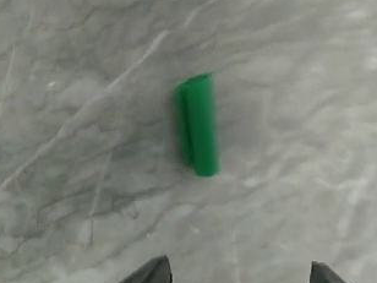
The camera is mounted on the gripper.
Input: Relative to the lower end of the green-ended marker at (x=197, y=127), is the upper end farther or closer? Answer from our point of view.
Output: Closer.
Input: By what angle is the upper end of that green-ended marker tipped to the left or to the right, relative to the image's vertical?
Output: To the left by 8°.
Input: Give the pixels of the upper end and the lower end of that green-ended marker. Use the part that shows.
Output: (x=190, y=76) and (x=205, y=176)
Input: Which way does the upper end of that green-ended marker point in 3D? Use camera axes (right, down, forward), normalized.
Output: (-0.14, -0.94, -0.31)
